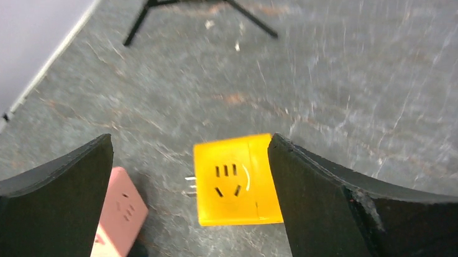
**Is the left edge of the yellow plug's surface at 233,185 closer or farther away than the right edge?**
Farther away

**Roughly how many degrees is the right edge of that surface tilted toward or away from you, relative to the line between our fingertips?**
Toward by 23°

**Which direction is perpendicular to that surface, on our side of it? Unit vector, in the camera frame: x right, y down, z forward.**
x=-0.28, y=-0.22, z=-0.94

